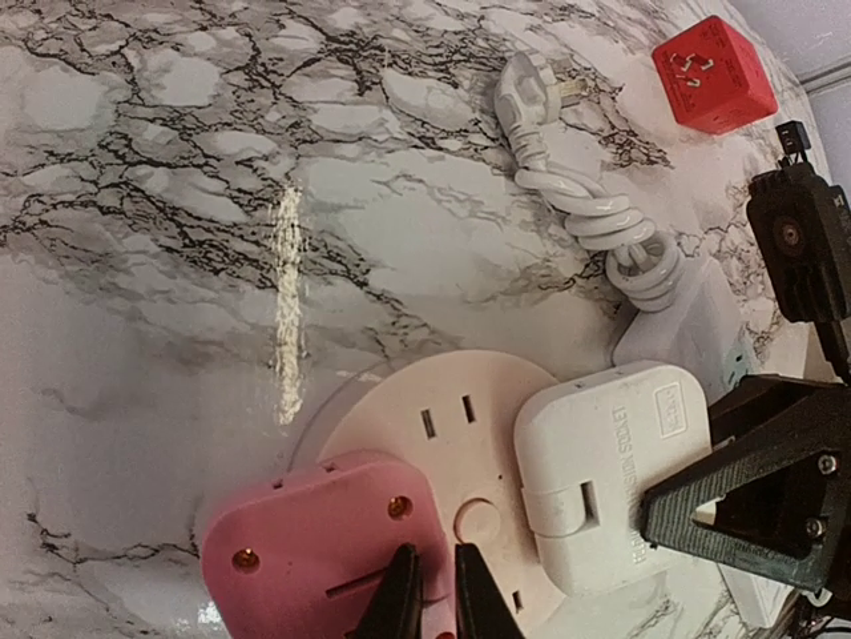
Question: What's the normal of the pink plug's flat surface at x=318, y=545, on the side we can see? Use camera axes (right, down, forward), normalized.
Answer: [0.42, -0.13, -0.90]

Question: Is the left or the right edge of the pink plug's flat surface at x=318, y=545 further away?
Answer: Right.

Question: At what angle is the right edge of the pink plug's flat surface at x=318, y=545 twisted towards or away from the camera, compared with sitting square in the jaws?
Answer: 27 degrees away.

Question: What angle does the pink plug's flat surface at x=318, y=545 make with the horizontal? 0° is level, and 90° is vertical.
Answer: 2 degrees.

